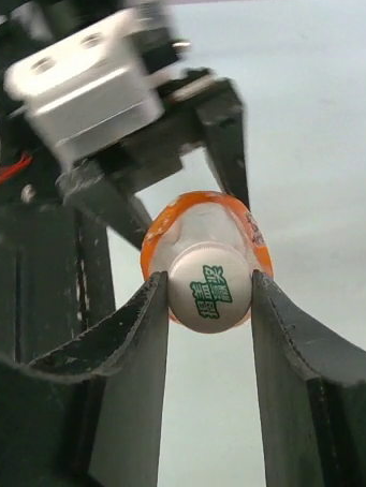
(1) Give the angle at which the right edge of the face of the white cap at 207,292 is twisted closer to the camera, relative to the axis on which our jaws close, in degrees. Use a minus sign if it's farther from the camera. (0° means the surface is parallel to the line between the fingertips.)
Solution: -1
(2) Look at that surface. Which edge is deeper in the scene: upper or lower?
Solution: The lower edge.
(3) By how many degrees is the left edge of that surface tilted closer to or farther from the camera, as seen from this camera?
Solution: Farther from the camera by 1 degree.
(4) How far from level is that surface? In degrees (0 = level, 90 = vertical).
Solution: 41 degrees.
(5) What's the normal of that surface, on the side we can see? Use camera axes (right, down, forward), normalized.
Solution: x=-0.07, y=0.22, z=-0.97
